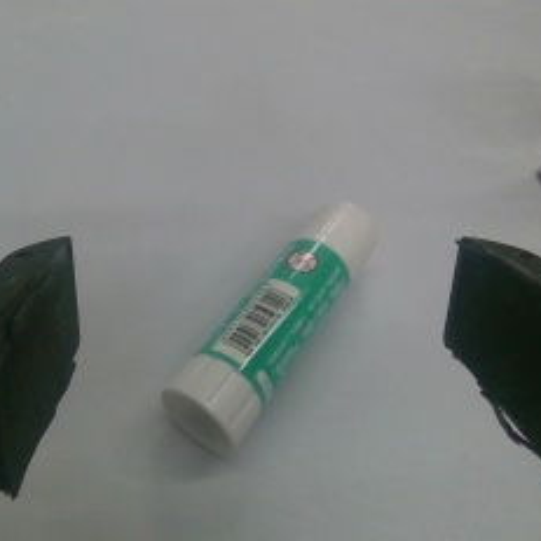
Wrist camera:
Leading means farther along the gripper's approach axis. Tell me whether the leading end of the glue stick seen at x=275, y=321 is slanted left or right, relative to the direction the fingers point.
right
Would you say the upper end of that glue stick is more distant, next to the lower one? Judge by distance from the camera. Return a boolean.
true
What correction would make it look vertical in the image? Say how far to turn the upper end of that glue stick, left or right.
turn it 37° left
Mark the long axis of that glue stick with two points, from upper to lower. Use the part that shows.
x=359, y=208 and x=191, y=434
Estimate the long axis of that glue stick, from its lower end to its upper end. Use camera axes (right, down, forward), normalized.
[0.50, -0.62, 0.60]
